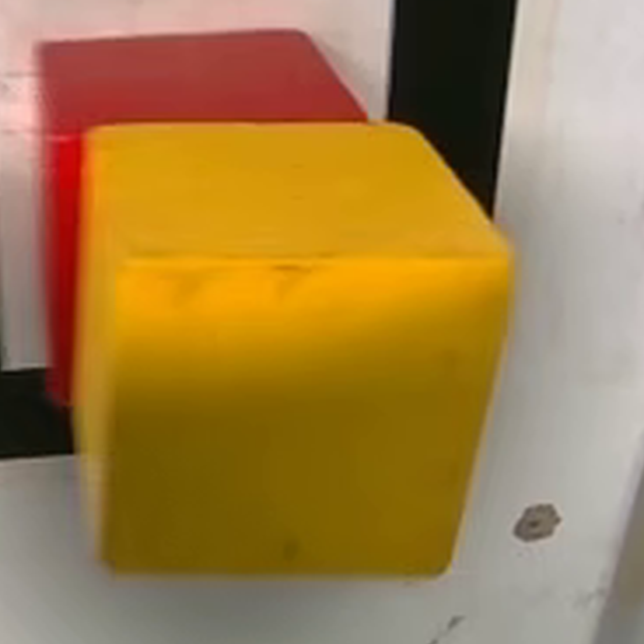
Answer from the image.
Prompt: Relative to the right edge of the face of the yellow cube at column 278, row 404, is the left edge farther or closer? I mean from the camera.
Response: closer

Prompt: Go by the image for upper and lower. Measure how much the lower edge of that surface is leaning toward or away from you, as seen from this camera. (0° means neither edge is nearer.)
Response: away from me by 31 deg

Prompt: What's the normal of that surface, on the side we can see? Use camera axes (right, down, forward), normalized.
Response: x=0.21, y=0.45, z=-0.87

